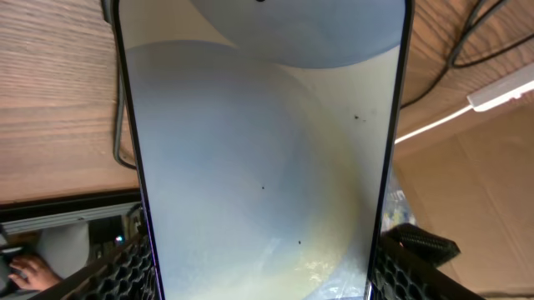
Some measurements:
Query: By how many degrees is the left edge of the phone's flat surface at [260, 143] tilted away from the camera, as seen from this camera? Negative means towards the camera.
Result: 0
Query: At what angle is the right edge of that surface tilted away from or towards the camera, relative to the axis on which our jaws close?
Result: away by 1 deg
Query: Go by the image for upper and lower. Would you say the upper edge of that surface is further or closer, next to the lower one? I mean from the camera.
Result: closer
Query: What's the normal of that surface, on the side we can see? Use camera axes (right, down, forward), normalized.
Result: [0.02, 0.28, -0.96]
